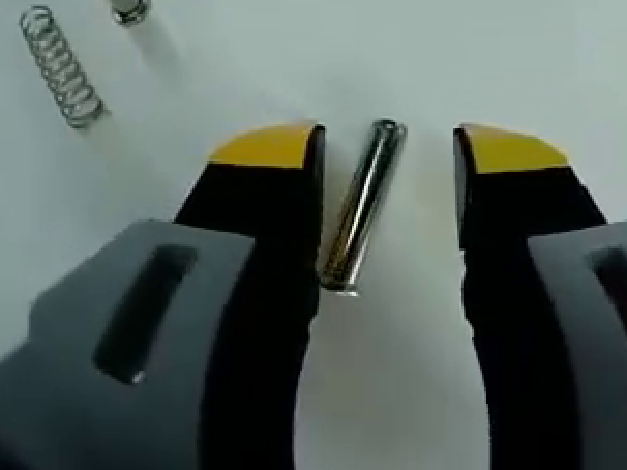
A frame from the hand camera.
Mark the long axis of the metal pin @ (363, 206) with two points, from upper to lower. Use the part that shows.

(392, 120) and (331, 290)

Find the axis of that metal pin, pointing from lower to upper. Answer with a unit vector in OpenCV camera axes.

x=0.35, y=-0.94, z=0.00

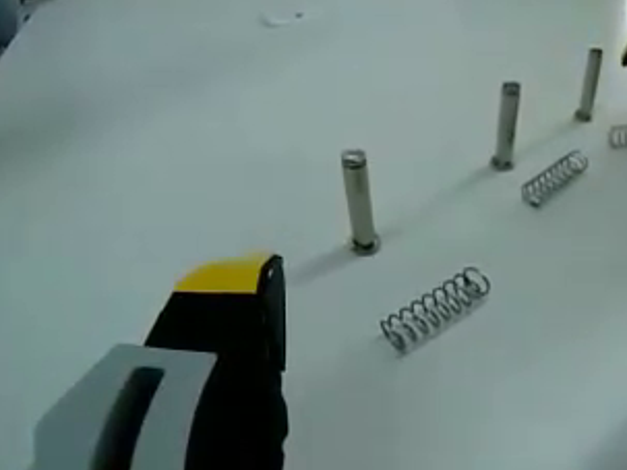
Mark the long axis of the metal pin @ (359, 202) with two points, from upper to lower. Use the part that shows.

(352, 149) and (367, 254)

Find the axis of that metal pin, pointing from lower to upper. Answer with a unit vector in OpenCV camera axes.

x=-0.16, y=-0.71, z=-0.68

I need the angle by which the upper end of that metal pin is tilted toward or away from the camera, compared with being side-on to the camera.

41 deg toward

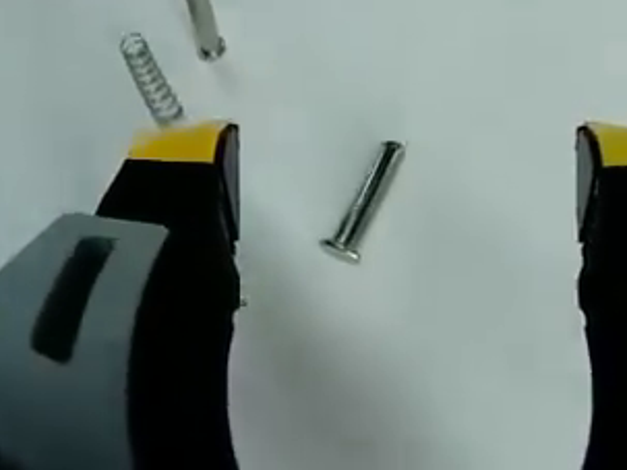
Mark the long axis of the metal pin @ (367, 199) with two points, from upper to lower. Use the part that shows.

(395, 141) and (338, 256)

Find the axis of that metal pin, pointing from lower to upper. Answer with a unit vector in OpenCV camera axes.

x=0.46, y=-0.85, z=0.24

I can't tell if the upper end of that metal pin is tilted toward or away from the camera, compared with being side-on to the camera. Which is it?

away

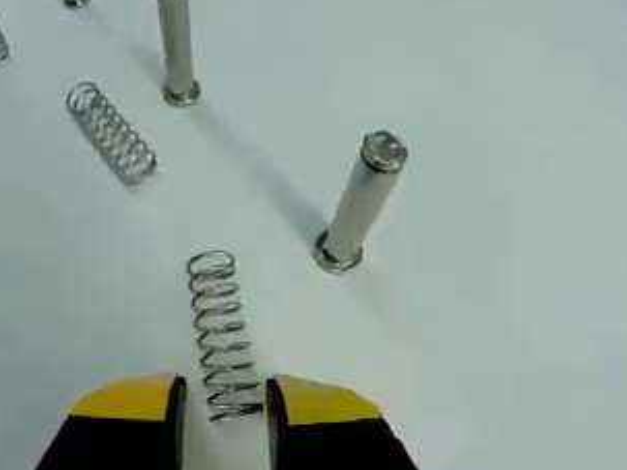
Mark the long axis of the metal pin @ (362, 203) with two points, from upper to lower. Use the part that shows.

(394, 135) and (327, 270)

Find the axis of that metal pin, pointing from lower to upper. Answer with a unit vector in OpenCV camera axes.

x=0.20, y=-0.51, z=-0.84

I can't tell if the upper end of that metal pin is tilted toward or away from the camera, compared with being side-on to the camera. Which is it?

toward

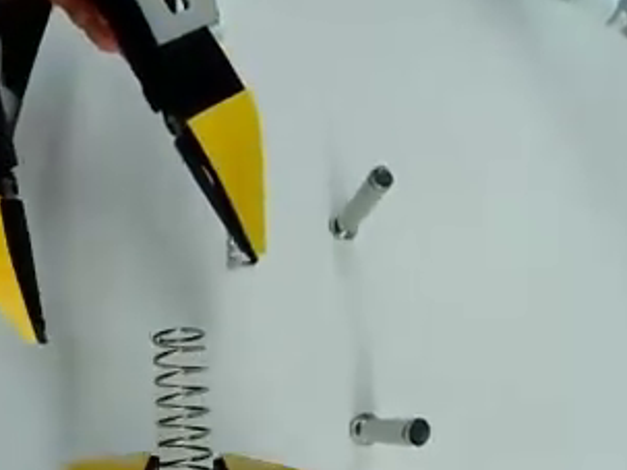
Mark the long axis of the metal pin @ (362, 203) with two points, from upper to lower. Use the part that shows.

(388, 169) and (335, 236)

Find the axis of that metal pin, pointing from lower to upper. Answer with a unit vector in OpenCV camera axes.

x=0.28, y=-0.38, z=-0.88

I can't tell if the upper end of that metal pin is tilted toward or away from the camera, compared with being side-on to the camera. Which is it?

toward

